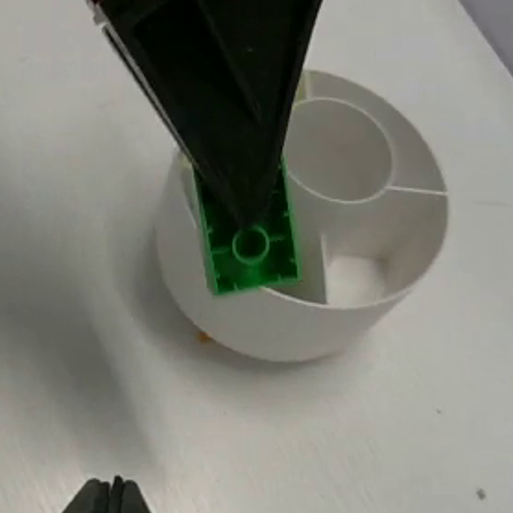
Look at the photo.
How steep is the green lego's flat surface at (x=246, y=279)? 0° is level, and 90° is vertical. 39 deg.
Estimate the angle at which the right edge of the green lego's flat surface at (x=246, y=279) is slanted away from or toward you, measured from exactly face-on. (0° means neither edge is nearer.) Away by 8 deg.
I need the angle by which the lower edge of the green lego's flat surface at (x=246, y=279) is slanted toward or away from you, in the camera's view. Away by 9 deg.
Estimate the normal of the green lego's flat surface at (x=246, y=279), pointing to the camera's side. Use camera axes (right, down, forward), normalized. (0.15, 0.13, -0.98)
